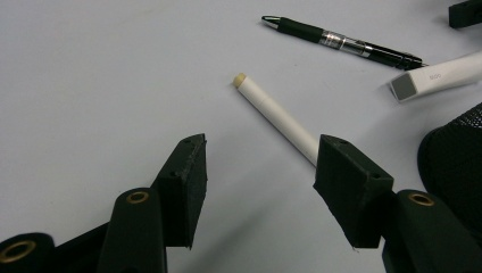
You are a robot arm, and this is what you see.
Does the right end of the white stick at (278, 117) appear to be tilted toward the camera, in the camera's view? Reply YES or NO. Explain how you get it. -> Ends: right (322, 159); left (235, 77)
Axis, left to right (right, down, forward): (0.67, 0.69, -0.26)
Result: YES
